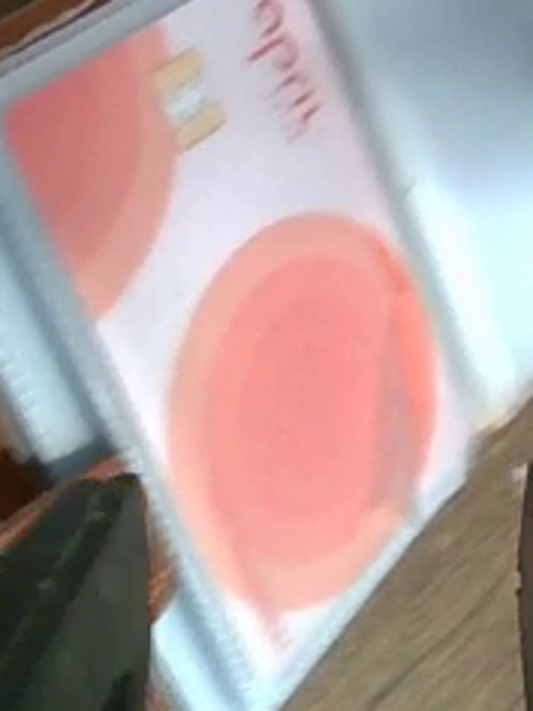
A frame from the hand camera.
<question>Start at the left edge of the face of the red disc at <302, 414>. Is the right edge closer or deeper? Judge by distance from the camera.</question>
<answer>deeper</answer>
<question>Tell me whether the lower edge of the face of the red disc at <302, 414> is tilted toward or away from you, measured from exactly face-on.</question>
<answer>away</answer>
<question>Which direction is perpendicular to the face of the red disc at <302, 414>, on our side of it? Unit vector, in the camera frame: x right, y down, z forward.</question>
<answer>[0.68, 0.09, -0.73]</answer>
